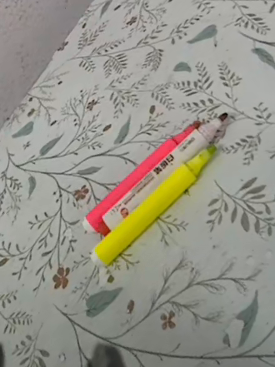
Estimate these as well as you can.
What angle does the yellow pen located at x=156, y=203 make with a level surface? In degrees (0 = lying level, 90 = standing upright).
1°
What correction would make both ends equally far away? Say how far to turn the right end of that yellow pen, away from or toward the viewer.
Turn it 1° away from the viewer
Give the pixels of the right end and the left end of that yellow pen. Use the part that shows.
x=216, y=147 and x=97, y=260
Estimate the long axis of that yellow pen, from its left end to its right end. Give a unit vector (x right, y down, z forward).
(0.75, -0.66, -0.02)
